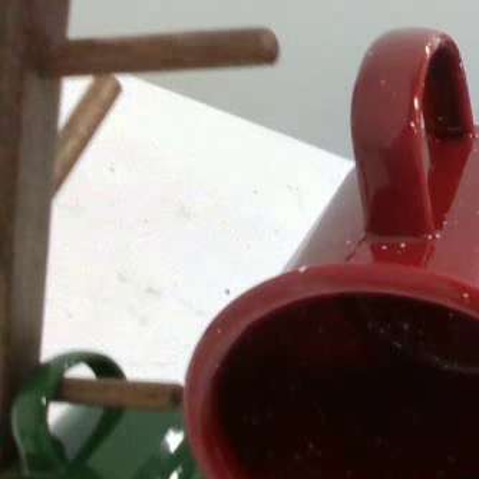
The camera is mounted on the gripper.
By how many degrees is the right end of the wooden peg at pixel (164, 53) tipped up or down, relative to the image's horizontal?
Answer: Up by 3°.
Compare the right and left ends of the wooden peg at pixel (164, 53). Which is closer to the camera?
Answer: Right.
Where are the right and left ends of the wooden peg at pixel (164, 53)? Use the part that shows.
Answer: (278, 47) and (43, 61)
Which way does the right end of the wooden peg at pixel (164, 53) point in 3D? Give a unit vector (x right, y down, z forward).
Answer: (0.94, -0.05, -0.34)
